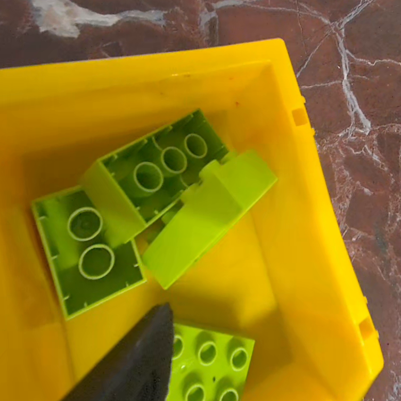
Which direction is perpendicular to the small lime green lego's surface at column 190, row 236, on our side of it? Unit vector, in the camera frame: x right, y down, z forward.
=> (-0.50, 0.26, -0.83)
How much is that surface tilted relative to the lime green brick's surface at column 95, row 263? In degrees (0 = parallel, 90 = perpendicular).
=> 46 degrees
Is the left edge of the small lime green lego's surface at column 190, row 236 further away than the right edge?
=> yes
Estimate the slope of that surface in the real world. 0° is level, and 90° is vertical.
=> 46 degrees
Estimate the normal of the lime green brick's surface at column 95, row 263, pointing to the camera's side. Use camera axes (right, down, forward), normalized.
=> (0.20, -0.08, -0.98)
